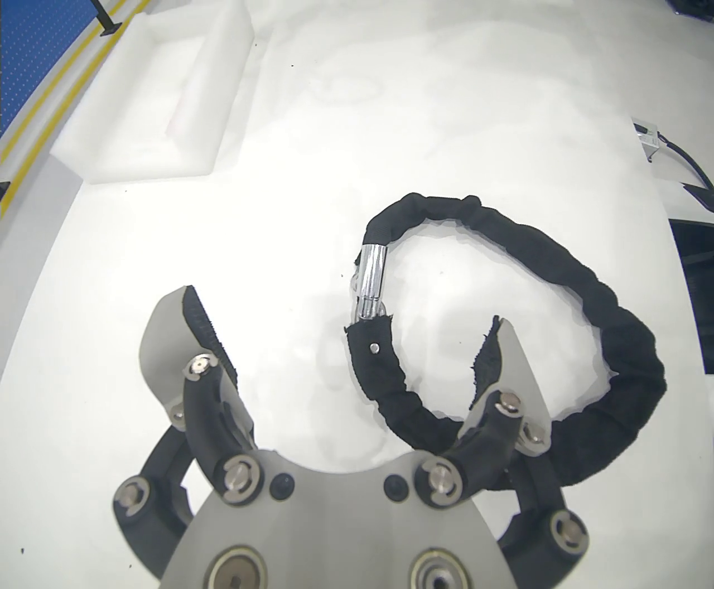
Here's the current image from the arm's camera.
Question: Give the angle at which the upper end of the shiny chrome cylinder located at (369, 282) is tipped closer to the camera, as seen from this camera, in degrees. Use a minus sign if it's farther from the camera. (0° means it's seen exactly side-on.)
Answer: -14

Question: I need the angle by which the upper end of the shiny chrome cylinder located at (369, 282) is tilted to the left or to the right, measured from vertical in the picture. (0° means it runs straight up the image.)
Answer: right by 8°

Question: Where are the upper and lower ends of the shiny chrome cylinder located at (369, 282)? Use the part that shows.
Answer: (375, 244) and (364, 320)

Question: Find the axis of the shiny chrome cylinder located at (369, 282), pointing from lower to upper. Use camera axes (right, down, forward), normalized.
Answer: (0.15, -0.97, 0.19)

